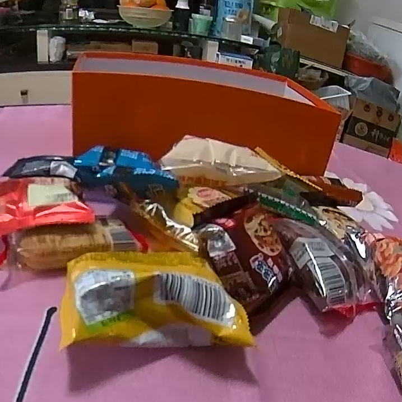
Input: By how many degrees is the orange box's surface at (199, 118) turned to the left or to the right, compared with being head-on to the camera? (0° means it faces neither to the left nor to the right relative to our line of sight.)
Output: To the right by 10 deg.
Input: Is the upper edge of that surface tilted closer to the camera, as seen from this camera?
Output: Yes.
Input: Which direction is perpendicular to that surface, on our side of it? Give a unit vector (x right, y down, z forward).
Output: x=0.15, y=0.49, z=-0.86
